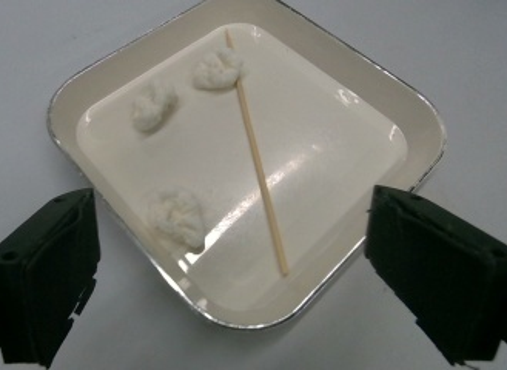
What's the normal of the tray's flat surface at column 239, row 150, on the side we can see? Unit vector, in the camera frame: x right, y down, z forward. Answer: (0.15, -0.44, -0.88)
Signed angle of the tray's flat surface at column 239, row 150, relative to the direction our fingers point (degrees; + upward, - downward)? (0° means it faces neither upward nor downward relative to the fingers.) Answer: 45
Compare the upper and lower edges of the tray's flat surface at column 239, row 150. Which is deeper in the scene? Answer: the upper edge
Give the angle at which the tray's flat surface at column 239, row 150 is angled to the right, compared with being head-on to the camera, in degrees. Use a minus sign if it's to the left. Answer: 8
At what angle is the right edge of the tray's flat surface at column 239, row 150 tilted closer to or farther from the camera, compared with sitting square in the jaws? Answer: 0 degrees
